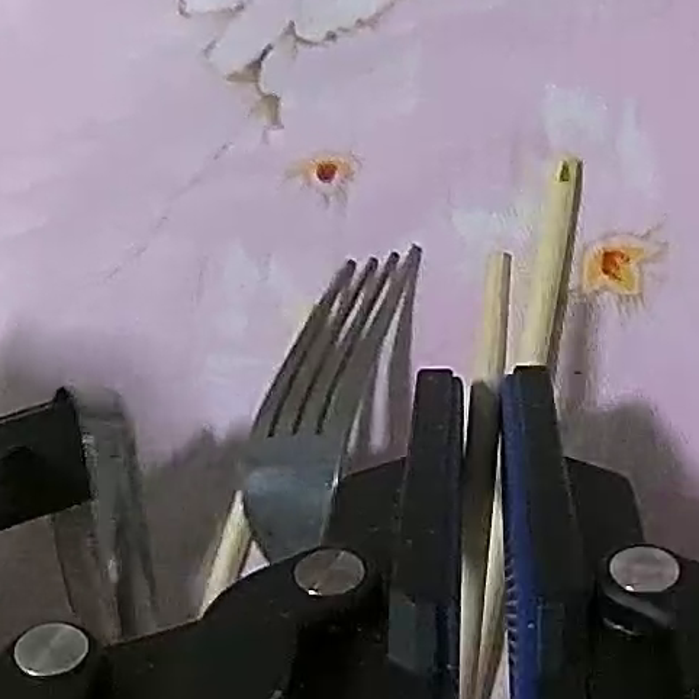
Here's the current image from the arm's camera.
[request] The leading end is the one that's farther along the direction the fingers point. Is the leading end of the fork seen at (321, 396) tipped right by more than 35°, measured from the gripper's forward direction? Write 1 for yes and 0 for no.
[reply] 0
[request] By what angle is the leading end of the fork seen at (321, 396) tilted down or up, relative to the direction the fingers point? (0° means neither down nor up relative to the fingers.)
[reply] 33° up
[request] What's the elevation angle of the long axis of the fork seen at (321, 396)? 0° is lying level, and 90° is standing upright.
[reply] 15°
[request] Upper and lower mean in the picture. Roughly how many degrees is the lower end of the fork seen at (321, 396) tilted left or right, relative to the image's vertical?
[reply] 23° left
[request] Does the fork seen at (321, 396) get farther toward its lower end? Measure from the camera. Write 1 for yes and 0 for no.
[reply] 0
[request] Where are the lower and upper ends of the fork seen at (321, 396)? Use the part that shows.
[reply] (255, 556) and (389, 237)
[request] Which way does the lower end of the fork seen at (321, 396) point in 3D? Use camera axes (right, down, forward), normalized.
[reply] (-0.35, 0.82, -0.45)
